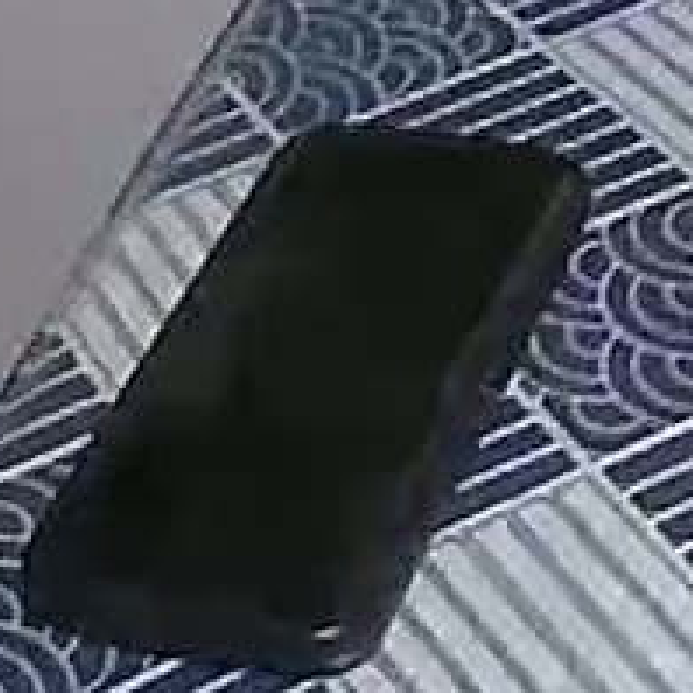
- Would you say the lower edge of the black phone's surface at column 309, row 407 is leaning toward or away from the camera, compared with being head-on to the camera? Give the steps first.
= Normal (right, down, forward): x=-0.11, y=-0.75, z=-0.65
Result: toward the camera
